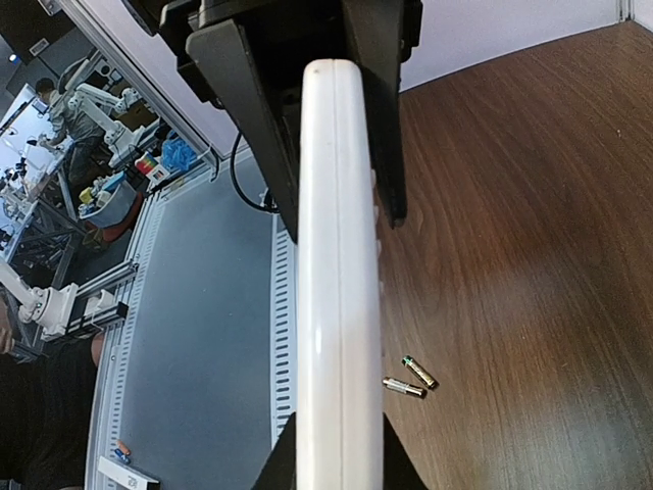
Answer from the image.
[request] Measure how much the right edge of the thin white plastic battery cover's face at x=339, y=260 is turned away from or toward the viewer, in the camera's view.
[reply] Away by 2 deg.
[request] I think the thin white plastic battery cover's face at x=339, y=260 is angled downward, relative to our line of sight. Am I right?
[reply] No.
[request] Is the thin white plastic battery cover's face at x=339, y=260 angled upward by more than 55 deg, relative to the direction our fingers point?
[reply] No.
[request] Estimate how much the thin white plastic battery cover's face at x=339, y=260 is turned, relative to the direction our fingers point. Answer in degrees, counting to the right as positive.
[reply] 3
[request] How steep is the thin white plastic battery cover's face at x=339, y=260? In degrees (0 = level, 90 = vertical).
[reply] 30 deg.
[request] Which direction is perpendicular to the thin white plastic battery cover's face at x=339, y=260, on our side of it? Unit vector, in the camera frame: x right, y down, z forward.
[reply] x=0.00, y=-0.35, z=-0.94
